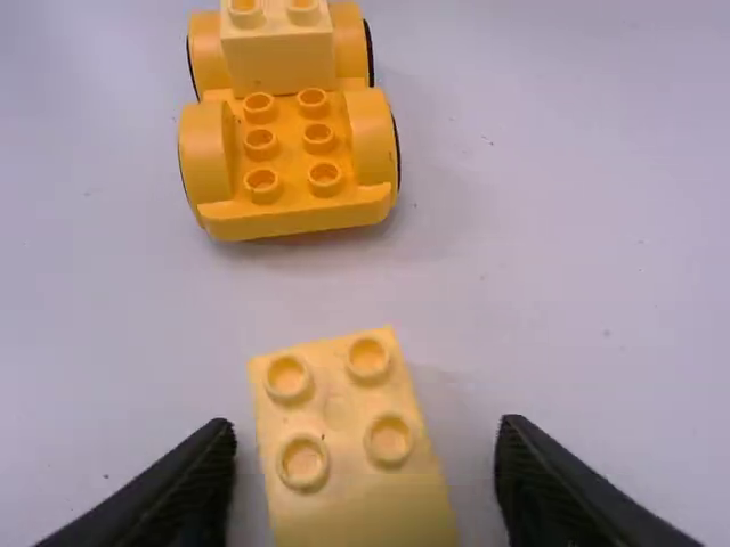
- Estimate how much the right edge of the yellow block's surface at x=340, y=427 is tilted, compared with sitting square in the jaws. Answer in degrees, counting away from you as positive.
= 4
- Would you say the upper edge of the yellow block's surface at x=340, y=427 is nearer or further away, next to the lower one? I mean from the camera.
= Further away.
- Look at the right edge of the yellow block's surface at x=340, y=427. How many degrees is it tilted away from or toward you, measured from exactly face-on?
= 0 deg.
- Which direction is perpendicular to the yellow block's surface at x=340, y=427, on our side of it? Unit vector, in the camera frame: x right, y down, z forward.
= [0.05, -0.57, -0.82]
